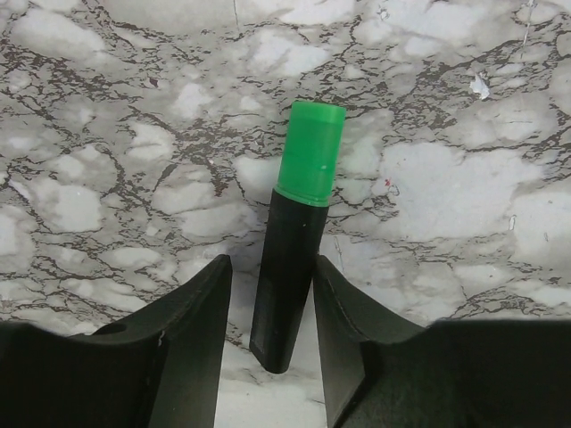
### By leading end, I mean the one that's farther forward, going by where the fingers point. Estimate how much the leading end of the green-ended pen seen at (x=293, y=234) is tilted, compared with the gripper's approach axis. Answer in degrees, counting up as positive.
56

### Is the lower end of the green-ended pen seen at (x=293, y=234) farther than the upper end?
Yes.

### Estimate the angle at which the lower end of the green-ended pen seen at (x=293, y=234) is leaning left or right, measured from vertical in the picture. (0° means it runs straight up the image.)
12° left.

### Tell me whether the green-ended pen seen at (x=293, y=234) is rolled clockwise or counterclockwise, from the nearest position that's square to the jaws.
Clockwise.

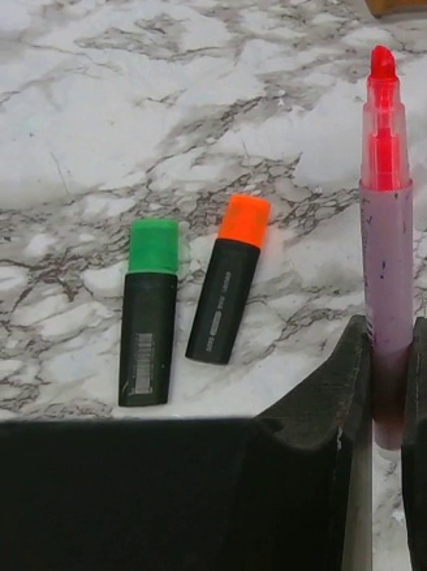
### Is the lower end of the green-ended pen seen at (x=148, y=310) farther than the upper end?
No.

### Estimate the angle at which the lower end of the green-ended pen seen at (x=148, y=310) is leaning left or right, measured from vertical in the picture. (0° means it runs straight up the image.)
4° left.

